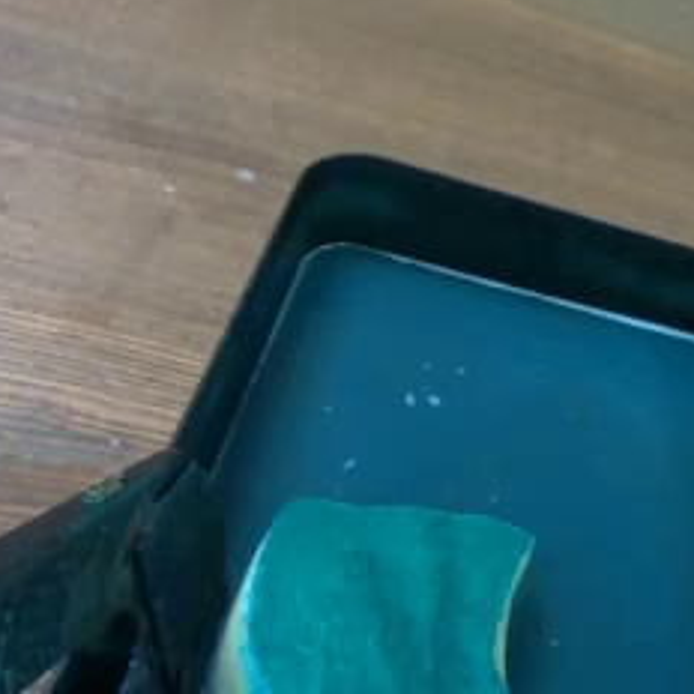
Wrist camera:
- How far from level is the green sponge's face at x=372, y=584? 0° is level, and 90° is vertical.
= 5°.
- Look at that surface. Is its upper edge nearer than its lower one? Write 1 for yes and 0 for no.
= 0
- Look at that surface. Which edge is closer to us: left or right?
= Left.
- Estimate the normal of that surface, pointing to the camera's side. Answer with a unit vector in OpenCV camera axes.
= (0.16, -0.64, -0.76)
